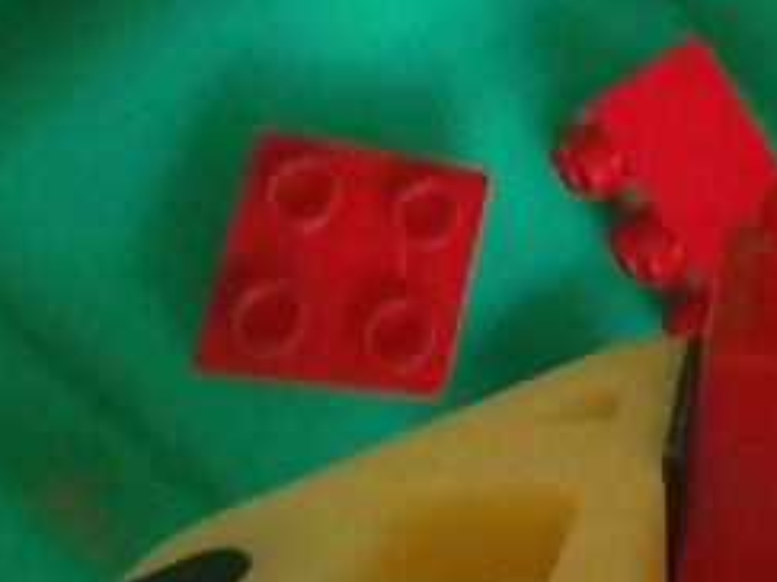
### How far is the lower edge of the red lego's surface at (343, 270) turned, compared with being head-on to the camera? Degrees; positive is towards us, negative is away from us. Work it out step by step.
Normal (right, down, forward): [0.08, 0.00, -1.00]
Result: 1

